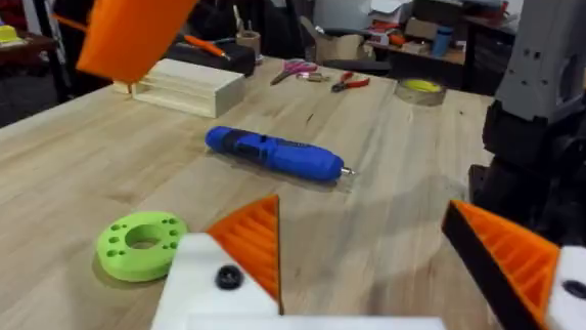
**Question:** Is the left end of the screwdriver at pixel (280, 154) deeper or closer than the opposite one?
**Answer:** Deeper.

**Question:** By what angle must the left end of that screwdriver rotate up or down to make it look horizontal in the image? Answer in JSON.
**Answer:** {"turn": "down", "degrees": 15}

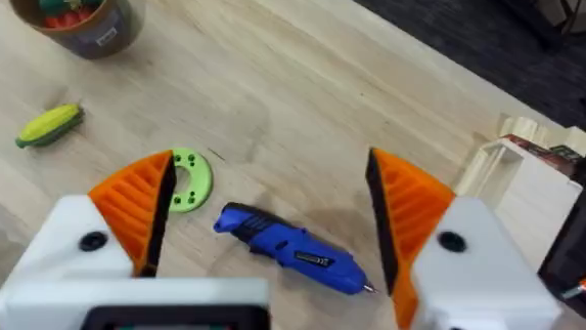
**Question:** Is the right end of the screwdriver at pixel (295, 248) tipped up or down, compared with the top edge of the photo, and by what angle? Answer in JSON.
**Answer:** {"direction": "down", "degrees": 27}

